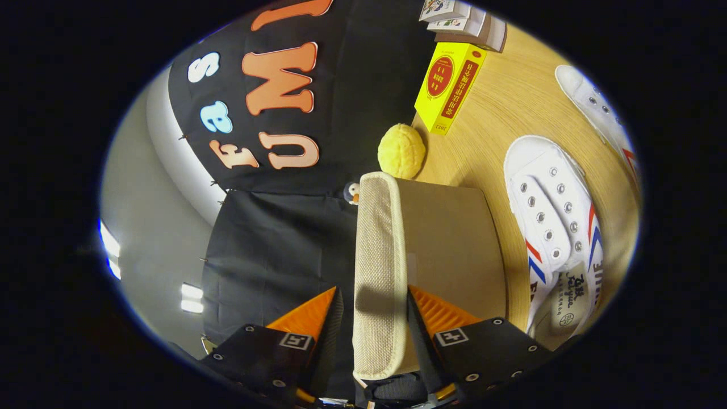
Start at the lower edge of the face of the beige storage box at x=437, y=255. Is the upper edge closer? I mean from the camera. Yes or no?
no
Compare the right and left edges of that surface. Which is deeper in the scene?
right
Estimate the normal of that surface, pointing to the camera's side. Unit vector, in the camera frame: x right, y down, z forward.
[0.19, -0.50, -0.85]
